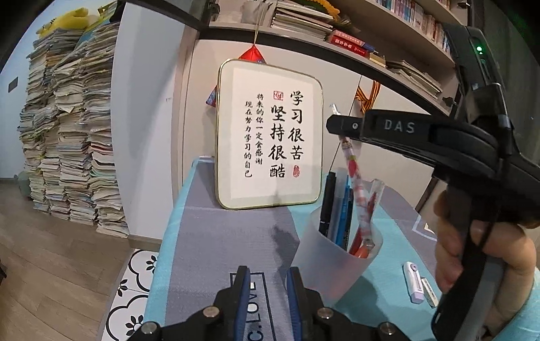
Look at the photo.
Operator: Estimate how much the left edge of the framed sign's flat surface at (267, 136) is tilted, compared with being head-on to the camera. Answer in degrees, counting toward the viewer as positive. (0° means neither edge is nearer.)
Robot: 26
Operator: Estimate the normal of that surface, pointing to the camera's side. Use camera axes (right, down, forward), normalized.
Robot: x=0.45, y=0.03, z=-0.89
